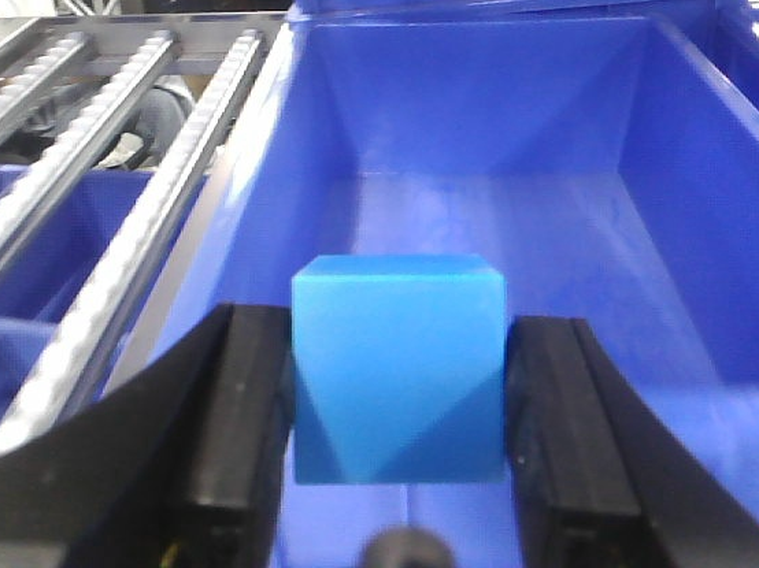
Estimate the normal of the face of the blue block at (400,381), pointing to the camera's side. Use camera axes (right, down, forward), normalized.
[-0.01, 0.32, -0.95]
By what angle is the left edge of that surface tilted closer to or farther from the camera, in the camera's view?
Closer to the camera by 1°
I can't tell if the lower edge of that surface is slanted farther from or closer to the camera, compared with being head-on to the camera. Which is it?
Farther from the camera
